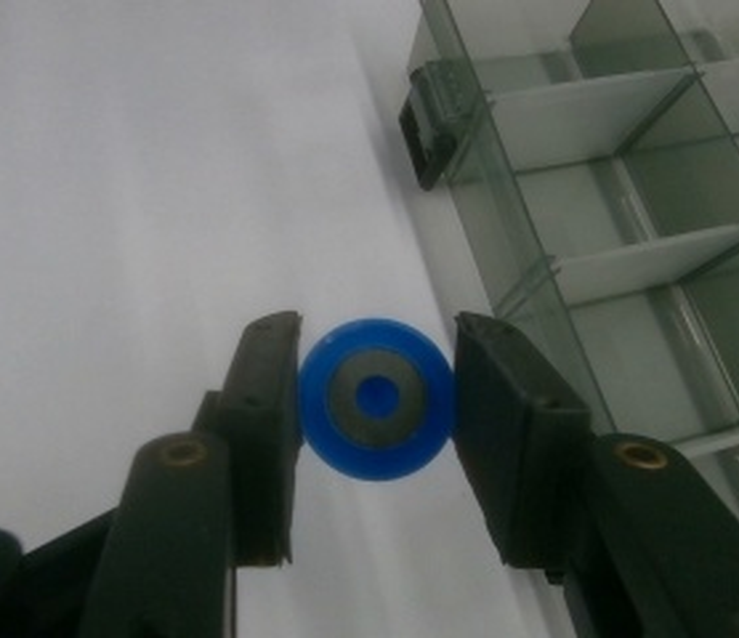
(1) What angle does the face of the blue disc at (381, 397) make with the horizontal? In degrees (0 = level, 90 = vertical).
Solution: 19°
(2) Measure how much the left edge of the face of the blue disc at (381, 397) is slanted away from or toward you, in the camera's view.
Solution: Toward me by 1°
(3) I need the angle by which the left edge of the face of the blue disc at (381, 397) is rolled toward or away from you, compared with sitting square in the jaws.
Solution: Away from me by 5°
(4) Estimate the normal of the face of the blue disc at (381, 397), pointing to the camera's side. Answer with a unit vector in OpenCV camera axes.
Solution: x=0.00, y=-0.04, z=-1.00
